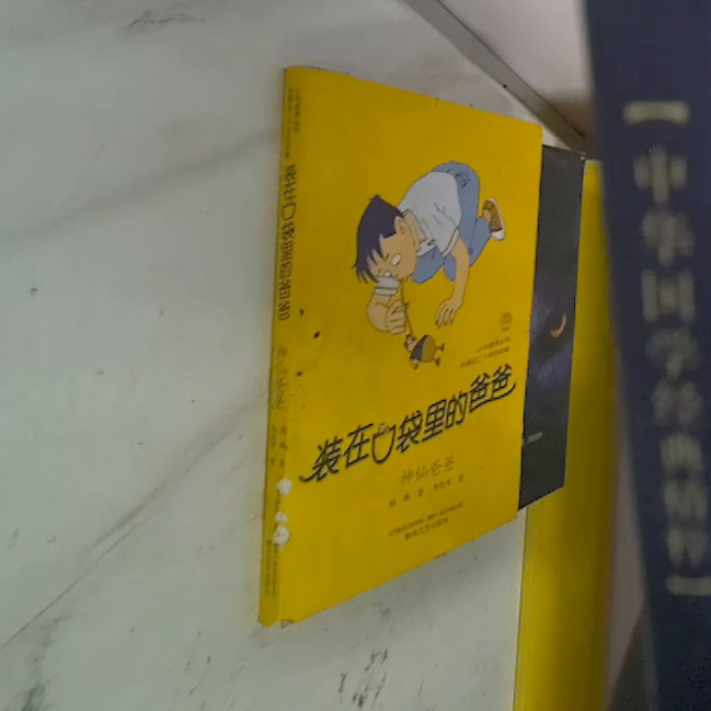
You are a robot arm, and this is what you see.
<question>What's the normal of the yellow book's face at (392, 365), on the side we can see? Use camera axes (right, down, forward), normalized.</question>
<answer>(0.63, 0.10, -0.77)</answer>
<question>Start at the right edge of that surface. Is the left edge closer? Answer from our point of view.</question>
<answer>Yep.</answer>
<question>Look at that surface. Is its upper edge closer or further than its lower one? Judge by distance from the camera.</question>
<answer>Closer.</answer>
